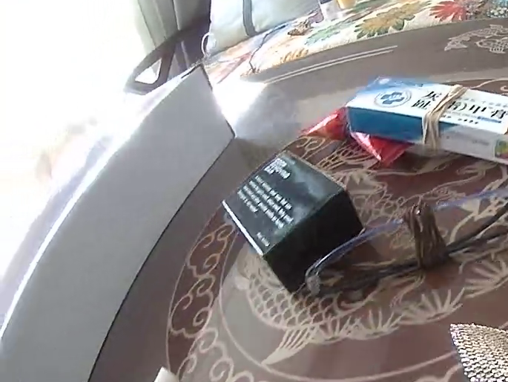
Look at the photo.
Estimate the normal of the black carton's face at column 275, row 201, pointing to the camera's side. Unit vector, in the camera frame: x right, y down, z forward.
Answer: x=-0.53, y=-0.74, z=-0.40
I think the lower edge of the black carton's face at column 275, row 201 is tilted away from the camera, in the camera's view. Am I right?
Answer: no
